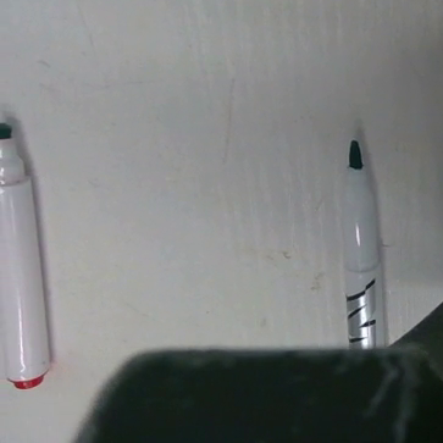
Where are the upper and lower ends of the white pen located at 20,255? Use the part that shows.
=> 10,123 and 29,388
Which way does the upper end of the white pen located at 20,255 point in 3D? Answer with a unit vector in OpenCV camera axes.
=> x=0.06, y=-0.88, z=-0.48
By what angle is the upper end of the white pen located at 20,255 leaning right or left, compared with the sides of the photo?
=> 4° left
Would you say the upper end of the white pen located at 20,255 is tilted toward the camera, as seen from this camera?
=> yes
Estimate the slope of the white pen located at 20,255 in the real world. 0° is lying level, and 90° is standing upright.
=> 2°
